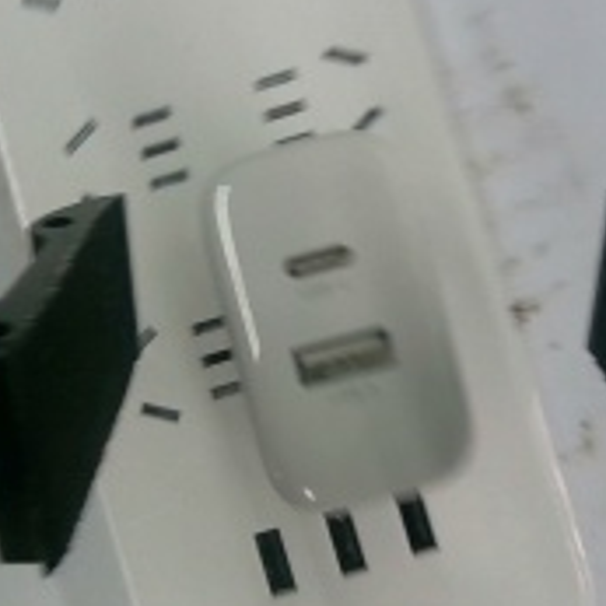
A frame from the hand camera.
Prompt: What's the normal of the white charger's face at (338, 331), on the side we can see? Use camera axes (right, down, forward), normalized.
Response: [-0.03, -0.02, -1.00]

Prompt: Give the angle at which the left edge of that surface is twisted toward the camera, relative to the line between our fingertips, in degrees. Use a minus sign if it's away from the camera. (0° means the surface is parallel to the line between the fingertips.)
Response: -2

